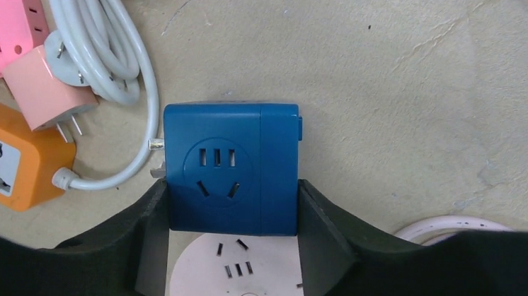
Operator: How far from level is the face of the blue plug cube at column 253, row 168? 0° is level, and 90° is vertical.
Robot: 6°
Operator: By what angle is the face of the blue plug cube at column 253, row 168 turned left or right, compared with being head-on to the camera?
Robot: 3° left
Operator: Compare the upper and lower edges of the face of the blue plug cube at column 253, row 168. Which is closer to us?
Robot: The upper edge
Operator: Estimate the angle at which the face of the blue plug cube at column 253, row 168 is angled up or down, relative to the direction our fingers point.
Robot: 42° up
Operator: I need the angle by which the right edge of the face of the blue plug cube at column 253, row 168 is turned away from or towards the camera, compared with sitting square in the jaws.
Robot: 6° towards the camera
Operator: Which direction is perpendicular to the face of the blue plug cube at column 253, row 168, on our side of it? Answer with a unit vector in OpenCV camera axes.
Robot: (-0.03, 0.12, -0.99)
